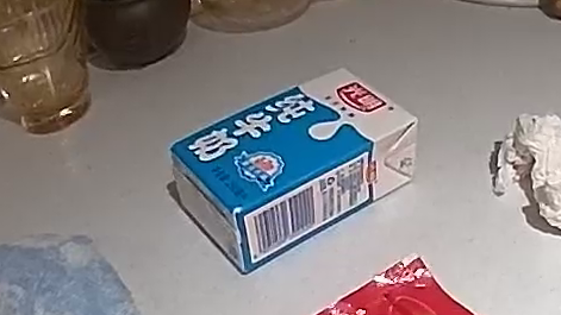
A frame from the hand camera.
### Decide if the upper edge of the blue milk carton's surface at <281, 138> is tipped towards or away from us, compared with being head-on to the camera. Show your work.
Normal (right, down, forward): x=-0.11, y=-0.73, z=-0.67
Result: Away from us.

